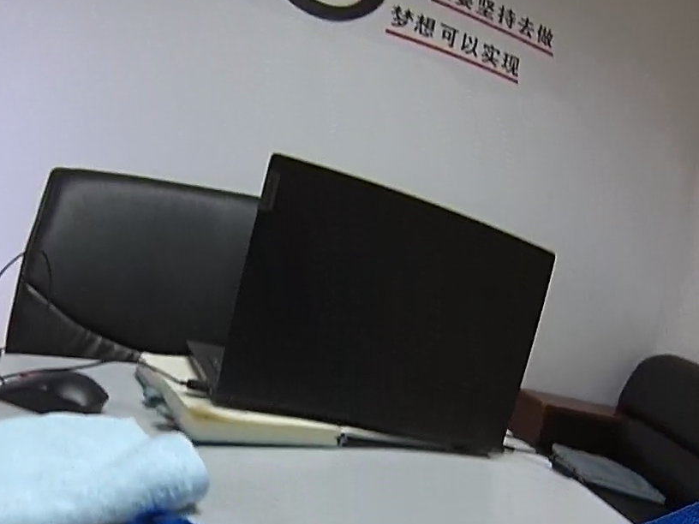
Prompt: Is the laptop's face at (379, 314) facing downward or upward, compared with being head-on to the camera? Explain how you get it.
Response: Normal (right, down, forward): (0.37, 0.07, -0.93)
Result: downward

